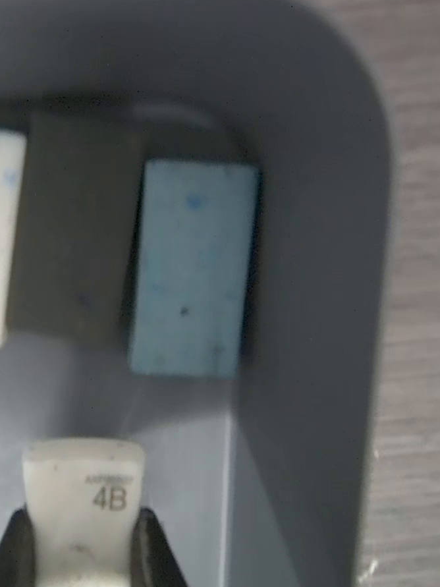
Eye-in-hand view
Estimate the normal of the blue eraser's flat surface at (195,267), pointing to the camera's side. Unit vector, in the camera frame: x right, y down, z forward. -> (0.25, 0.20, -0.95)
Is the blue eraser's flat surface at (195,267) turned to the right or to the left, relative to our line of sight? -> right
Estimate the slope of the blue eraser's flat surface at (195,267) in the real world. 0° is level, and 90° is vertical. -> 1°
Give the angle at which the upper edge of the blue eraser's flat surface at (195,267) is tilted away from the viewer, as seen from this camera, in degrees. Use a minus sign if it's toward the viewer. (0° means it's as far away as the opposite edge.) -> -9
